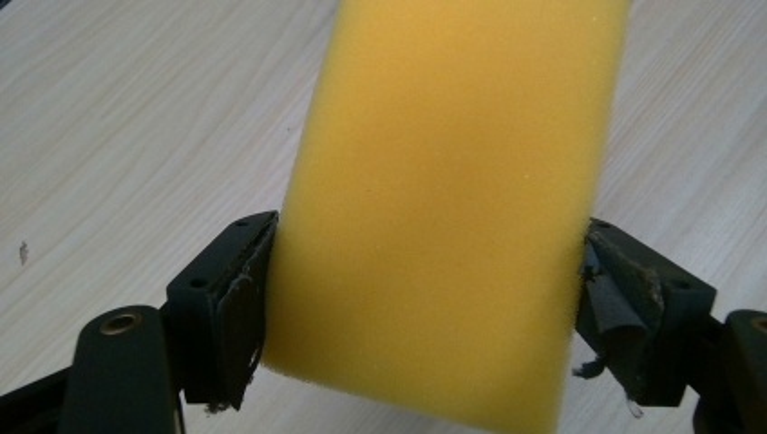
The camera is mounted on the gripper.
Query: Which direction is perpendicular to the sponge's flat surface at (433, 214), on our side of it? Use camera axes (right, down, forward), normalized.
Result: (-0.09, -0.08, -0.99)
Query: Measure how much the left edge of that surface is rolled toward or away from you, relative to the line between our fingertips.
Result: away from me by 5 degrees
